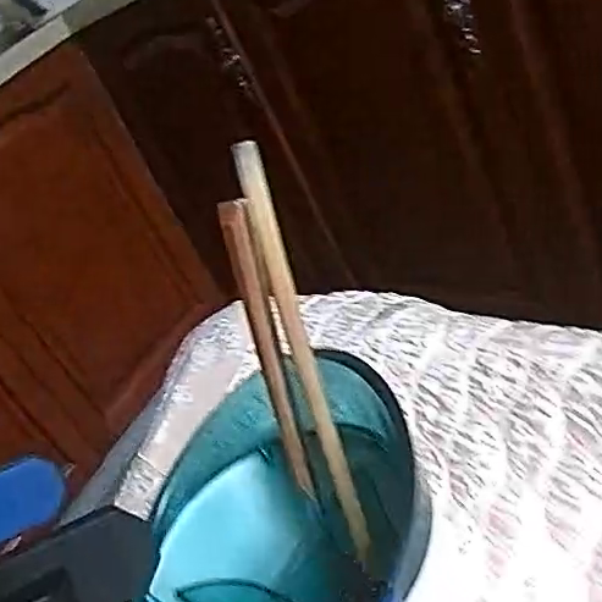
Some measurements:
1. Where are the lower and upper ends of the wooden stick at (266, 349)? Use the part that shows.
(309, 498) and (230, 200)
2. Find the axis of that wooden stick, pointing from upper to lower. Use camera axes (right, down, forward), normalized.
x=0.23, y=0.94, z=0.23
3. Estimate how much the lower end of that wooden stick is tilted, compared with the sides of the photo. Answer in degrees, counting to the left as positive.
-15
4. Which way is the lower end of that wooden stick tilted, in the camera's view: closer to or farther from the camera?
Farther.
